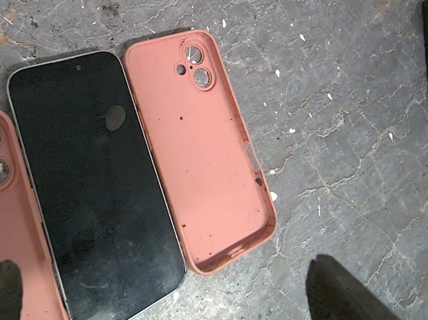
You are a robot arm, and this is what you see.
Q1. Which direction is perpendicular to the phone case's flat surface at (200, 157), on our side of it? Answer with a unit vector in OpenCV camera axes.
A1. (0.50, -0.10, -0.86)

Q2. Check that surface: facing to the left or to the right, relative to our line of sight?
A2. Right

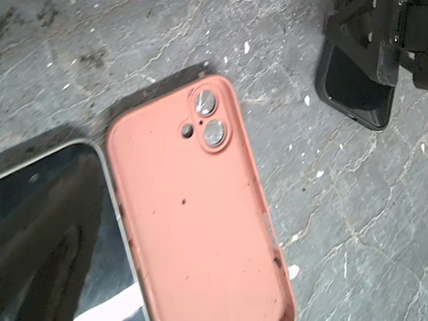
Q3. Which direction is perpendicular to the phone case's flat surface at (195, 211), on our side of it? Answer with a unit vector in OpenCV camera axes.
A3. (0.44, 0.13, -0.89)

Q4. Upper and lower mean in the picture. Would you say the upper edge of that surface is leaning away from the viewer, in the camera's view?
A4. No

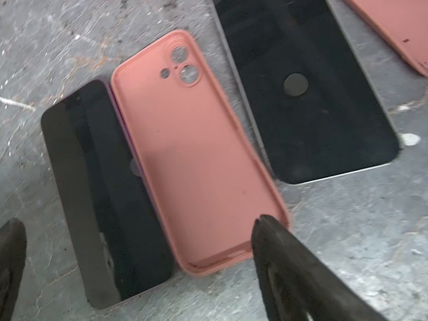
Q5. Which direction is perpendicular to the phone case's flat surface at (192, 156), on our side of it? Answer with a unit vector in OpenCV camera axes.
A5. (-0.09, -0.03, -1.00)

